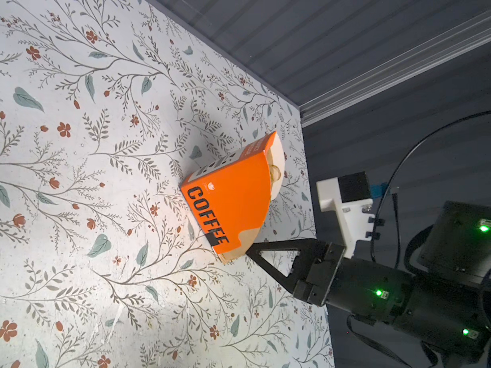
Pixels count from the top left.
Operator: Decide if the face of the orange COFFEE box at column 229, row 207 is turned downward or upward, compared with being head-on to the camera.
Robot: down
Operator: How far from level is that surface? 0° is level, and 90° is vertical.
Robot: 84 degrees
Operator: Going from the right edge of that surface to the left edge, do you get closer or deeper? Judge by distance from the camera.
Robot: deeper
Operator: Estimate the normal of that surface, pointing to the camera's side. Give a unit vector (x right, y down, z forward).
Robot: [-0.21, 0.45, -0.87]
